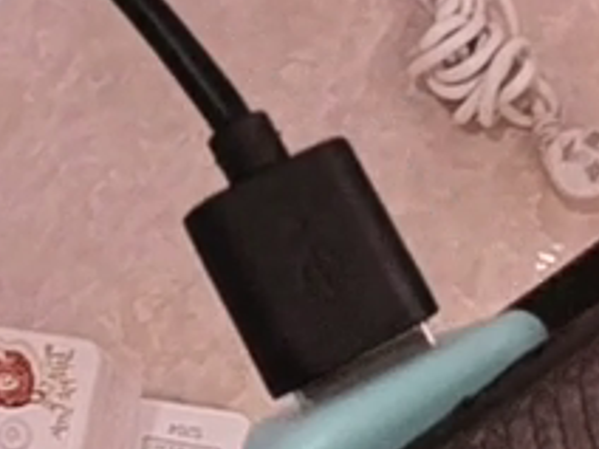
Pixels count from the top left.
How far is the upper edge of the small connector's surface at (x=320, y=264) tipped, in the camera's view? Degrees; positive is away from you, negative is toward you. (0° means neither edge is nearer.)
7
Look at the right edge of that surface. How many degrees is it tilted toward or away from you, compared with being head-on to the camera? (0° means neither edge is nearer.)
5 degrees away.
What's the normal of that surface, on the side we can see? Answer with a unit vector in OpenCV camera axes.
x=0.06, y=-0.17, z=-0.98
